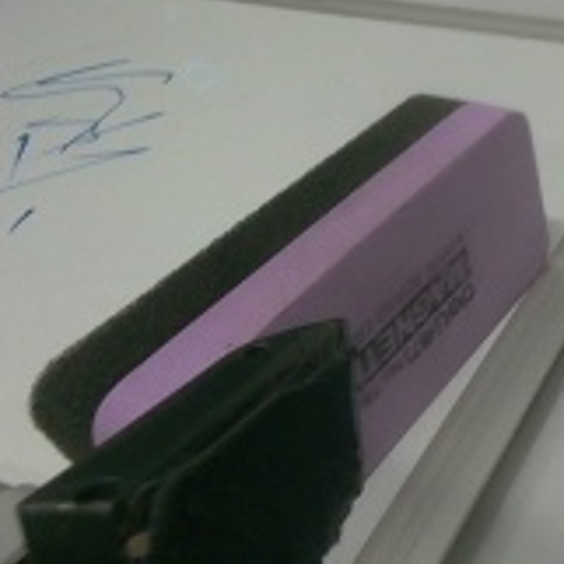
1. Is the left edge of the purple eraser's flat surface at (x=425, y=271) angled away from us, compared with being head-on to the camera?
No.
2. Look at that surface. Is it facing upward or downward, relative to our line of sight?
Downward.
